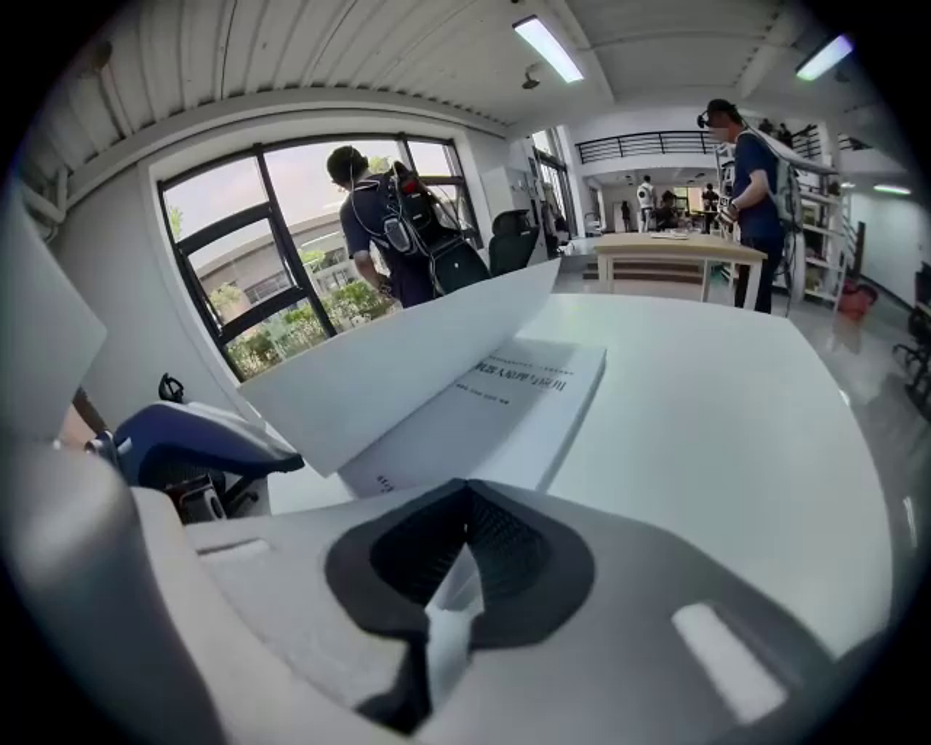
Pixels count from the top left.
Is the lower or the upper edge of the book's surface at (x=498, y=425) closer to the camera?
Lower

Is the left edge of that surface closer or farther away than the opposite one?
Farther away

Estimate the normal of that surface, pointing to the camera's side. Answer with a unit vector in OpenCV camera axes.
x=-0.27, y=-0.82, z=-0.50

